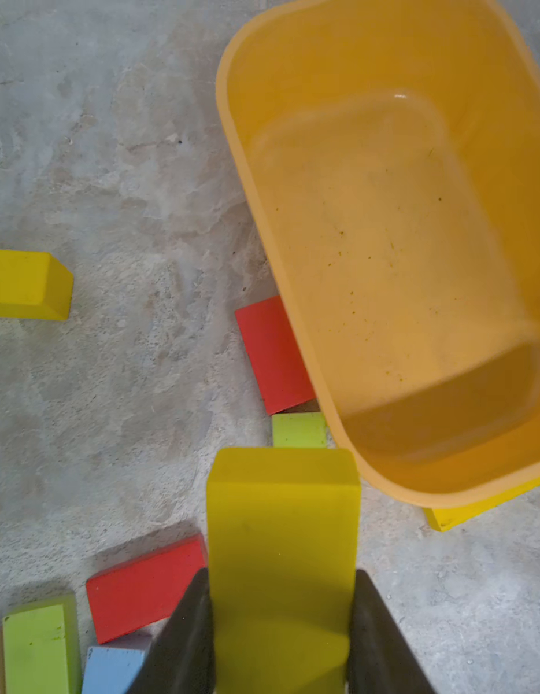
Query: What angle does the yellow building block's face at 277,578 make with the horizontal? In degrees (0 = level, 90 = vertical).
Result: 18°.
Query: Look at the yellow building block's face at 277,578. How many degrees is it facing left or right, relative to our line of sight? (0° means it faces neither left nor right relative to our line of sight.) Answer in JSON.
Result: {"direction": "left", "degrees": 1}
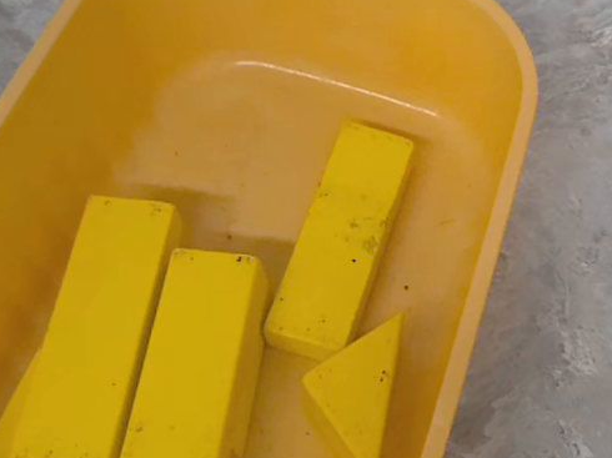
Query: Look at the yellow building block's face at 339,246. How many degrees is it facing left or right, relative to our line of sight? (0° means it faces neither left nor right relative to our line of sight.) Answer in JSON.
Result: {"direction": "left", "degrees": 6}
